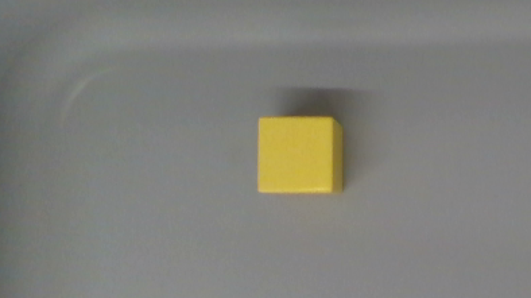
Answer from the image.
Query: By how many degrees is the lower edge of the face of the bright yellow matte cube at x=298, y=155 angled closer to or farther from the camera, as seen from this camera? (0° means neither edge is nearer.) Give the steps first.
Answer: Normal (right, down, forward): [-0.22, -0.14, -0.97]
Result: Closer by 8 degrees.
